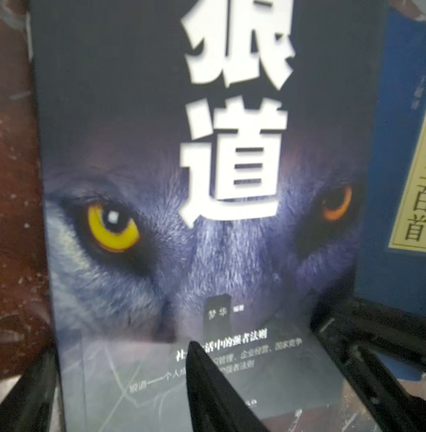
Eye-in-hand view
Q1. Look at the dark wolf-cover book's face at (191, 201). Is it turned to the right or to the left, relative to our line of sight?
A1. right

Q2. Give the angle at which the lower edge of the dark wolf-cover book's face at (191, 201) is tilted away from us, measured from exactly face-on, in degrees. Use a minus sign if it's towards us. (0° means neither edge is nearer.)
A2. 10

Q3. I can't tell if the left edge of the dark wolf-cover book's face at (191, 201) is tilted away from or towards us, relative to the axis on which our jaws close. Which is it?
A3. towards

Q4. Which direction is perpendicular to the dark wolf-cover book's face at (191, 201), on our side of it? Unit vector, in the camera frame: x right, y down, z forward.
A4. (0.61, 0.19, -0.77)

